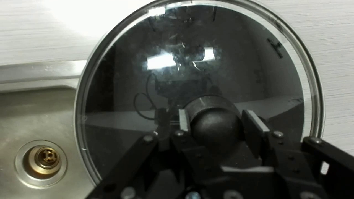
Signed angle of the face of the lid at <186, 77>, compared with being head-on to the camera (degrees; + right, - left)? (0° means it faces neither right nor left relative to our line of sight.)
6

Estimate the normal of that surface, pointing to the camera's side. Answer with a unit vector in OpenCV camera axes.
(0.06, 0.09, -0.99)

